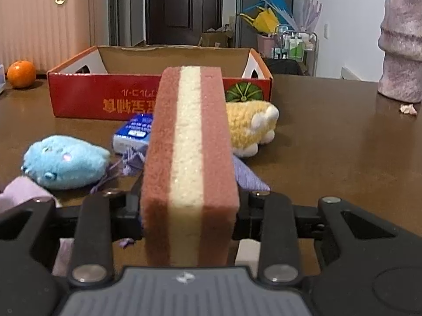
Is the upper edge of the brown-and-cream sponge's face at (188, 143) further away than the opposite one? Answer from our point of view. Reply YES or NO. YES
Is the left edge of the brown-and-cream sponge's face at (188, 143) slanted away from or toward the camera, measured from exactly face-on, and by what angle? 2 degrees toward
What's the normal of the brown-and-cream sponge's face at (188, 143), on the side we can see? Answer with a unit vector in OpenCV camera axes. x=0.07, y=-0.75, z=-0.66
